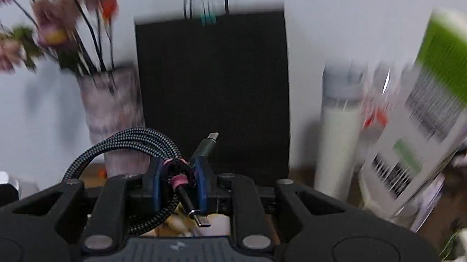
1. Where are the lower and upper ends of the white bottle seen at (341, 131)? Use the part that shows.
(329, 198) and (346, 64)
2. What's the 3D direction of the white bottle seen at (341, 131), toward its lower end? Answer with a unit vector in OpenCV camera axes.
[0.02, 0.92, 0.39]
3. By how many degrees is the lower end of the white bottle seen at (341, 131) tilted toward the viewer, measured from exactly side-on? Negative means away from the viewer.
-24
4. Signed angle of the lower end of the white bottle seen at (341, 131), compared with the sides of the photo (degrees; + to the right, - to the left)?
-7
